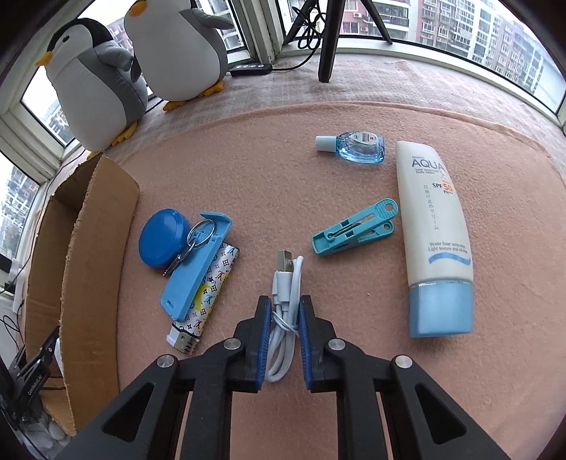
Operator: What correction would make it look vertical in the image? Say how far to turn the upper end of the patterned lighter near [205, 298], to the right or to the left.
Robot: Turn it to the left by 26°
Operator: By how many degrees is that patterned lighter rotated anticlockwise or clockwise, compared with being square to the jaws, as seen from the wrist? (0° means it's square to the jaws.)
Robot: Clockwise by 29°
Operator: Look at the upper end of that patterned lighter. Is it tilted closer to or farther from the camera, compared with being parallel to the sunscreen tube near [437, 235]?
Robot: Closer to the camera
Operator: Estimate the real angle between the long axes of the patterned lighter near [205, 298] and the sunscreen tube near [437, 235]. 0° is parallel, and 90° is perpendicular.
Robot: 18°
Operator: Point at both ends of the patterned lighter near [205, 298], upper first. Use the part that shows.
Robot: [232, 245] and [180, 351]
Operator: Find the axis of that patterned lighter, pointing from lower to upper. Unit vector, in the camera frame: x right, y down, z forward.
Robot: [0.44, -0.85, 0.31]
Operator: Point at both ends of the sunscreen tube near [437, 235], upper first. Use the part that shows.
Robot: [413, 137] and [440, 337]
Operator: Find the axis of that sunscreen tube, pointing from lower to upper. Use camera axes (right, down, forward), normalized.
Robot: [0.16, -0.89, 0.43]
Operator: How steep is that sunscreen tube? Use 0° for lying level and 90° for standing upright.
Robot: 2°
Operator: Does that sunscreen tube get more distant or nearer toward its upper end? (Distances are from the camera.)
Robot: More distant
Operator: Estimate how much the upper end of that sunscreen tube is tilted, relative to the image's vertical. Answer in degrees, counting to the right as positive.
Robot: -8
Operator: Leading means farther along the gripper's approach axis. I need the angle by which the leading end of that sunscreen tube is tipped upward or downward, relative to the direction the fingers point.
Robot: Upward by 54°
